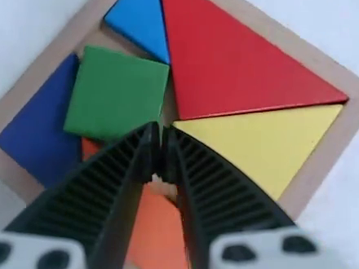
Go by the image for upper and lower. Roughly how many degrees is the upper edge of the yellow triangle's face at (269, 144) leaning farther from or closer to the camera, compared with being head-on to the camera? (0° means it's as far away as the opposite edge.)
farther by 2 degrees

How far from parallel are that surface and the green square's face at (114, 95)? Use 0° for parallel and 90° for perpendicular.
1 degree

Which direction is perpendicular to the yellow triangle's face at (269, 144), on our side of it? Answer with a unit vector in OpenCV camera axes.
(0.01, -0.06, -1.00)

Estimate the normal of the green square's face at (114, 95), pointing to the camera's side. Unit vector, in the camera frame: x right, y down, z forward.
(0.02, -0.05, -1.00)

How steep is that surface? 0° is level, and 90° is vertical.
1 degree

